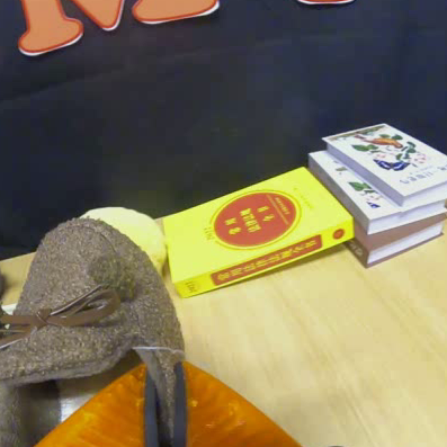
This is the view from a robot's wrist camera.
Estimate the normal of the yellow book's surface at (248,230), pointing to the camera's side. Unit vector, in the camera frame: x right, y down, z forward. (-0.25, -0.73, -0.63)
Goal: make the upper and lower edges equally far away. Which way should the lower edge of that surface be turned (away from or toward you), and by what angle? turn it 47° away from me
